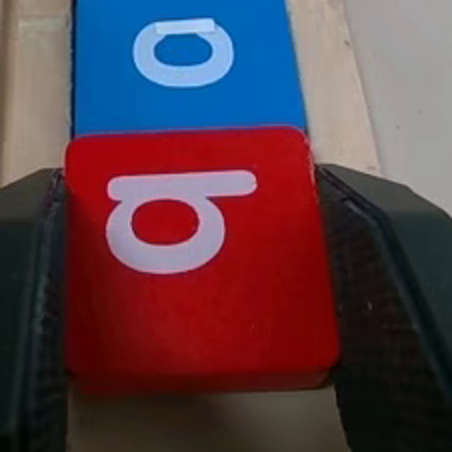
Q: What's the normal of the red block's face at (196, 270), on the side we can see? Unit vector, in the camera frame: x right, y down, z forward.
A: (0.06, -0.46, -0.89)
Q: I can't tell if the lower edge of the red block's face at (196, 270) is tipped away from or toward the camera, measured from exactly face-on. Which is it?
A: toward
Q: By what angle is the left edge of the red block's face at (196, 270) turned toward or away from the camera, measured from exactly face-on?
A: 2 degrees toward
